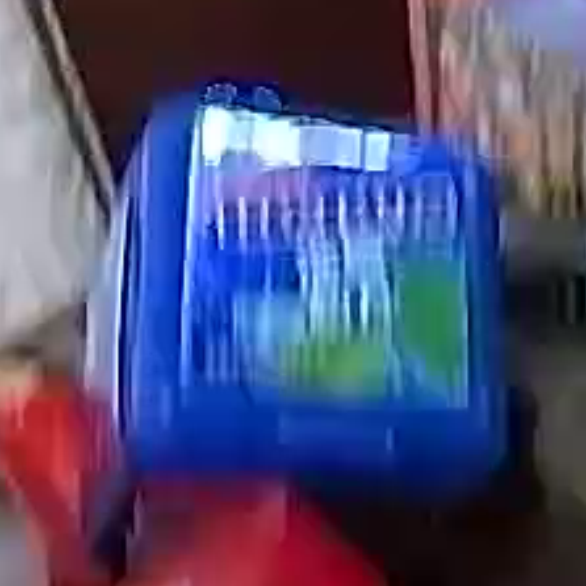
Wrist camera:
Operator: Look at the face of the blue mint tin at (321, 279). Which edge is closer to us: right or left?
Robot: the left edge
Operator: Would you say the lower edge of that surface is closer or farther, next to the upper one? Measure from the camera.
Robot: closer
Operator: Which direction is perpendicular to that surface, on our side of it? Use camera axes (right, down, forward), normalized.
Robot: x=0.21, y=-0.44, z=-0.87
